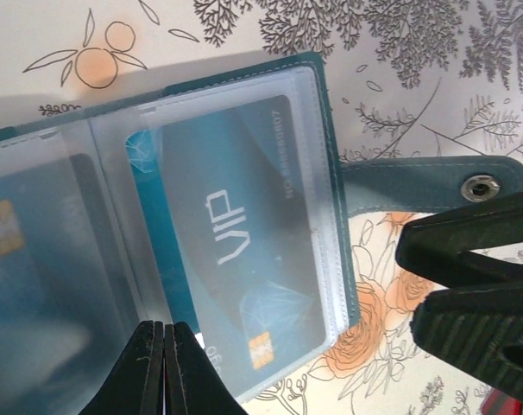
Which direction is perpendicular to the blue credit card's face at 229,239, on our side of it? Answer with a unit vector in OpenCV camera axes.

x=0.64, y=0.11, z=-0.76

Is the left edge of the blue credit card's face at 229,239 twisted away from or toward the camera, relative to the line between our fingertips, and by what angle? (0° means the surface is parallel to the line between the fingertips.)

toward by 26 deg

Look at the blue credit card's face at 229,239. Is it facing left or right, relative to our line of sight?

right

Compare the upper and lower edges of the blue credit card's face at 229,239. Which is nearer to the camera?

upper

